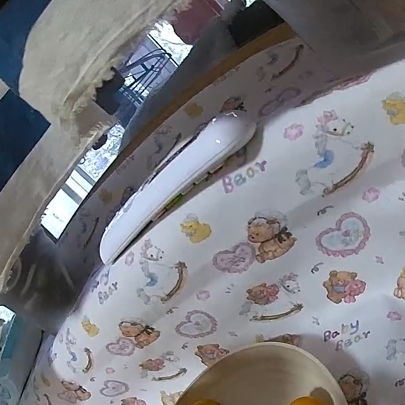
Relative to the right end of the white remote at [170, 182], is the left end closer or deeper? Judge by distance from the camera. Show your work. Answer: Ends: left [97, 258]; right [253, 119]
Axis, right to left (right, down, forward): x=-0.68, y=0.50, z=0.53
Result: deeper
